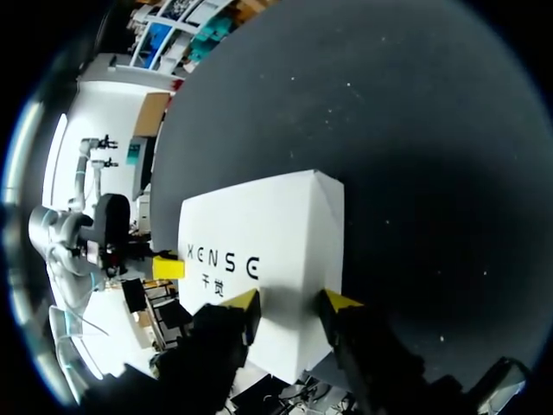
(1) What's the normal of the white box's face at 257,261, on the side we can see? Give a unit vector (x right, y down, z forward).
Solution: x=-0.64, y=-0.15, z=-0.75
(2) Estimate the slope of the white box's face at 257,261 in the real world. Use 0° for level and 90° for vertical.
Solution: 7°
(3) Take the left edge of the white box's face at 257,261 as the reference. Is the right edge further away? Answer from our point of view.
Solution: nope
